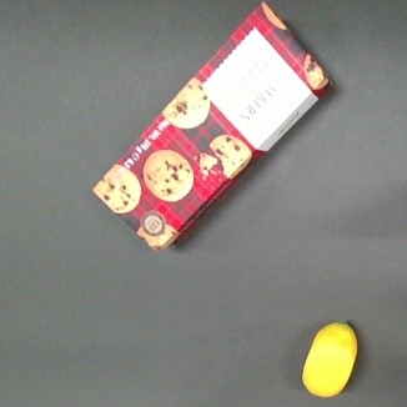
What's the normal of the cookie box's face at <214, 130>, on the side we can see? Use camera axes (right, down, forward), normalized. x=-0.37, y=0.07, z=-0.93
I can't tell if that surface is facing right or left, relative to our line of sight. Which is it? Left.
